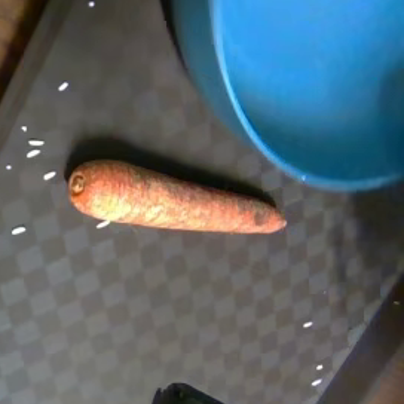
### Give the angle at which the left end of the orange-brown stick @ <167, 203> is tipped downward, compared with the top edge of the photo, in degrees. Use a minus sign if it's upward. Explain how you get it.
Ends: left <68, 184>; right <284, 225>
Result: -11

